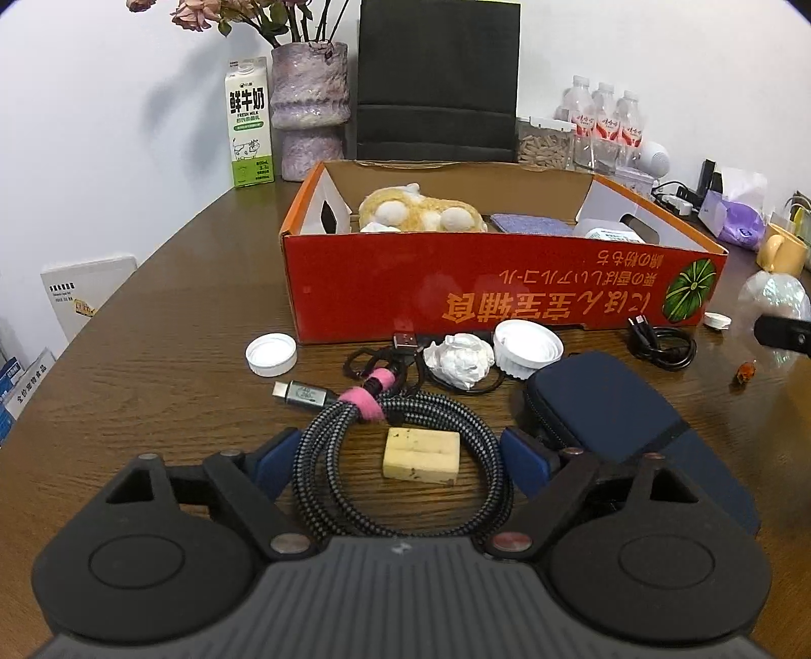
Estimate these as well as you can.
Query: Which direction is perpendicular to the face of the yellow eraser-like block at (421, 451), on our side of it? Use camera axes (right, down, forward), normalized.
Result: [0.02, -0.77, -0.63]
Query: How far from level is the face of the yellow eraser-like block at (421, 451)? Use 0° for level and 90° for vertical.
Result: 3 degrees
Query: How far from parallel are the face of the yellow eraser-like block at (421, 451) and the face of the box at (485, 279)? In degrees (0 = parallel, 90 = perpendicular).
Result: 89 degrees
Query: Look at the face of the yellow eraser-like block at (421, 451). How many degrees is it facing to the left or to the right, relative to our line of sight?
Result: 4 degrees right
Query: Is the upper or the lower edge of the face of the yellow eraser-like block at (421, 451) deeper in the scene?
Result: upper
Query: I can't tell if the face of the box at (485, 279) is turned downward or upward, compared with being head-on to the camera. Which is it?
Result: down
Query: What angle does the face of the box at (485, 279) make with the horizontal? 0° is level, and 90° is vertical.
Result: 87 degrees
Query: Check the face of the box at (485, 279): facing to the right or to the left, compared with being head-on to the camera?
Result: right
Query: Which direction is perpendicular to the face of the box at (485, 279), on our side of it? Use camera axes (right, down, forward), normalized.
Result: [0.11, 0.62, -0.77]
